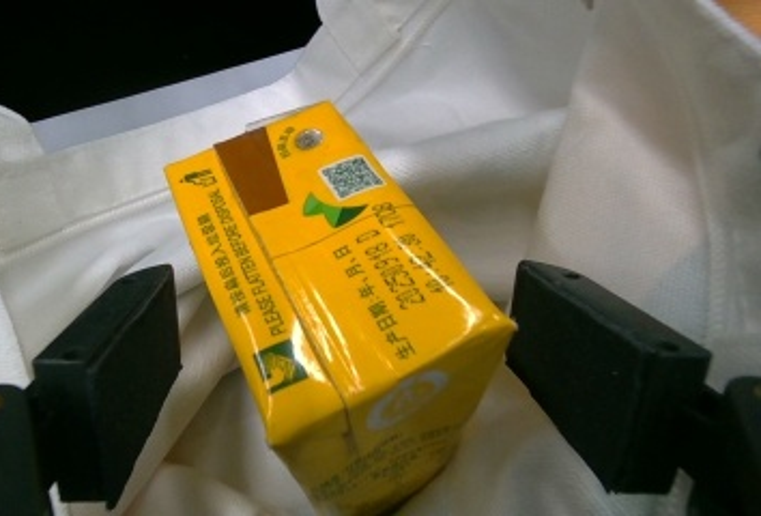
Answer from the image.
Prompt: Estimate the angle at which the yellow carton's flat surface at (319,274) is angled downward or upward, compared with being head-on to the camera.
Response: 33 degrees up

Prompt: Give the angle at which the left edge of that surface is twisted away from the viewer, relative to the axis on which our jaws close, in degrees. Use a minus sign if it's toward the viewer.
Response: 8

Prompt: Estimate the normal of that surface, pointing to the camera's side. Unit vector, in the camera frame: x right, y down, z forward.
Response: (0.00, -0.57, -0.82)

